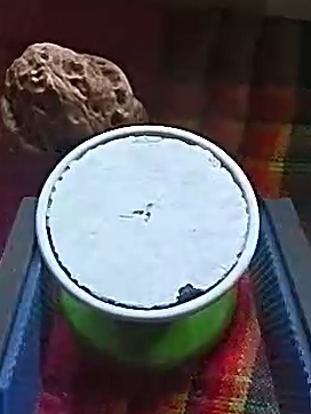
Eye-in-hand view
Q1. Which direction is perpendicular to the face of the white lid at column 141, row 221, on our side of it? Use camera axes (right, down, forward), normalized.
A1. x=-0.03, y=-0.42, z=-0.91

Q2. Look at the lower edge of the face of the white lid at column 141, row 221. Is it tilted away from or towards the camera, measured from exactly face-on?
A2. towards the camera

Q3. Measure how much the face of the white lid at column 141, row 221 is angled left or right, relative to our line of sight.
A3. left by 3 degrees

